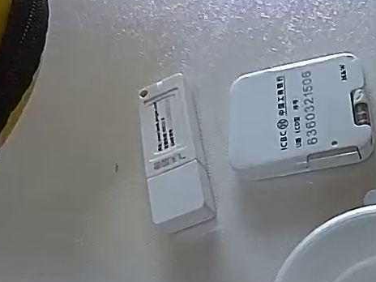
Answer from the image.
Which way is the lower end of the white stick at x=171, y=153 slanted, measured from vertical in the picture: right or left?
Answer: Right.
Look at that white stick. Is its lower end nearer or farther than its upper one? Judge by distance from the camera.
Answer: Nearer.
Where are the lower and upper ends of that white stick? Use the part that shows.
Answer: x=184, y=230 and x=161, y=76
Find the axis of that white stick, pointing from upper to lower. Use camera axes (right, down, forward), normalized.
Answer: x=0.14, y=0.81, z=-0.57
